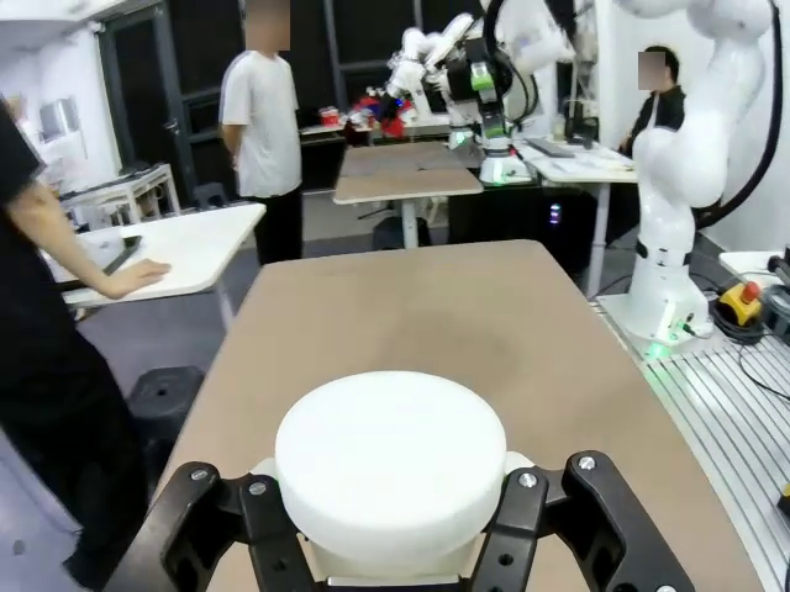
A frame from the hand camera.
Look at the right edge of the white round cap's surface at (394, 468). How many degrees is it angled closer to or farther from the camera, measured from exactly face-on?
2° closer to the camera
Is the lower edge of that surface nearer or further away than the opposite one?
Nearer
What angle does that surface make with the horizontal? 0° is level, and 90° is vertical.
4°
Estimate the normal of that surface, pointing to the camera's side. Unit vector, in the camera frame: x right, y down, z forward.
(-0.03, -0.88, -0.48)
